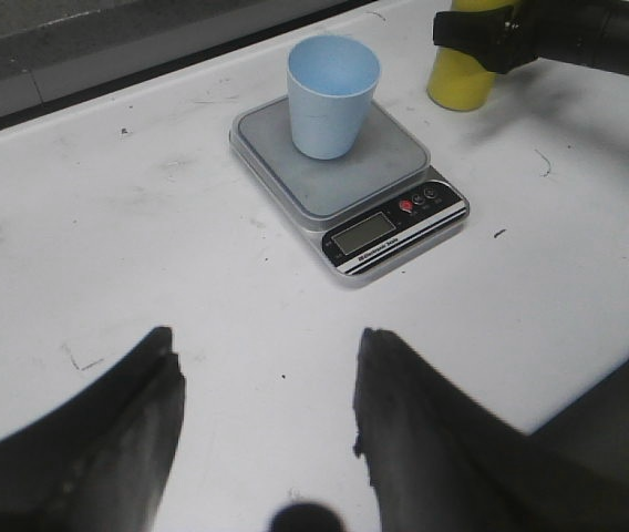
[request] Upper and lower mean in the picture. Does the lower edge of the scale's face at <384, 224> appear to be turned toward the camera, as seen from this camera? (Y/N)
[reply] Y
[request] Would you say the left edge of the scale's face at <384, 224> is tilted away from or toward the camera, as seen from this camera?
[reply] toward
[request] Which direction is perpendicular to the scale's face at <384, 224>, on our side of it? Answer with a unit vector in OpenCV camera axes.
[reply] x=0.16, y=-0.45, z=-0.88
